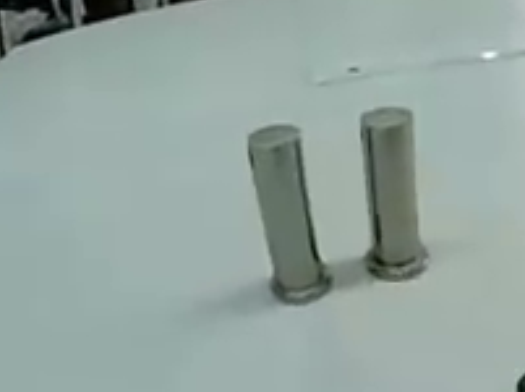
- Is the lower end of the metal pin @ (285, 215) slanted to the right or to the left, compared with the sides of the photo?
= Right
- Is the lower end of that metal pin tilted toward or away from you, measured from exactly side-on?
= Away
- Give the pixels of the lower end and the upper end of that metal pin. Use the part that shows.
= (305, 302) and (269, 126)
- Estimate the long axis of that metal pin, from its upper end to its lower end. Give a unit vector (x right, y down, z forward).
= x=0.19, y=0.87, z=0.45
